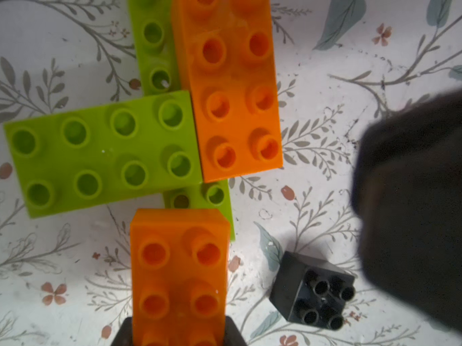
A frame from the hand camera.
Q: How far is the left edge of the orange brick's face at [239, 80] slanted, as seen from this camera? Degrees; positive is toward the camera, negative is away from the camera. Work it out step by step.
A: Normal (right, down, forward): [0.28, 0.04, -0.96]
Result: 18
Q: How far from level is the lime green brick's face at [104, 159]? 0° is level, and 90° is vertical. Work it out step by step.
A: Normal (right, down, forward): [0.32, 0.08, -0.95]
Up: [0.32, 0.07, -0.95]
Result: 1°.
